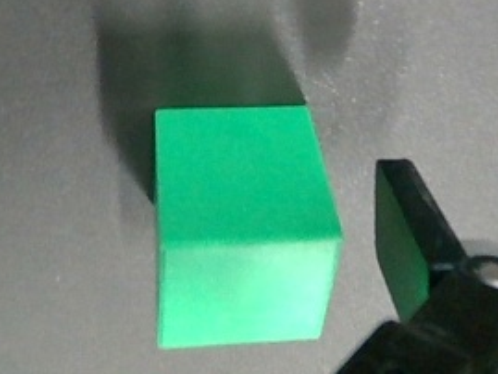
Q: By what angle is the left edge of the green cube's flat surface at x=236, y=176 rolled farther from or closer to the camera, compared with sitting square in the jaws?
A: 4° closer
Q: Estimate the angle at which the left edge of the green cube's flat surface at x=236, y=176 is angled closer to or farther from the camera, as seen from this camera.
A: 5° closer
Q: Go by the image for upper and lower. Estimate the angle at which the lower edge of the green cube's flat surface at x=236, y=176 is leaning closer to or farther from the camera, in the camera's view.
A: 34° closer
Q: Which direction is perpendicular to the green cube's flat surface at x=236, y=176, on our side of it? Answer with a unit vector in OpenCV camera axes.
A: x=0.09, y=-0.54, z=-0.84
